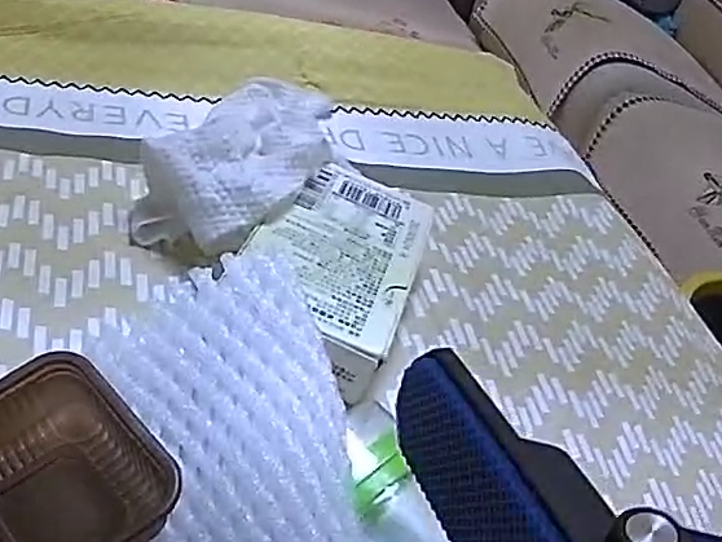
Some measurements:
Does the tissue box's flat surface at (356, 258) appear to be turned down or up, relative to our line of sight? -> up
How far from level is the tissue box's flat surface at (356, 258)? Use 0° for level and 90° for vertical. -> 2 degrees
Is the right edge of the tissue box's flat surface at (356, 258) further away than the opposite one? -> yes
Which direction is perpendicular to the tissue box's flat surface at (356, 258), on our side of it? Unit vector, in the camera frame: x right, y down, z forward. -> x=0.33, y=-0.73, z=-0.60
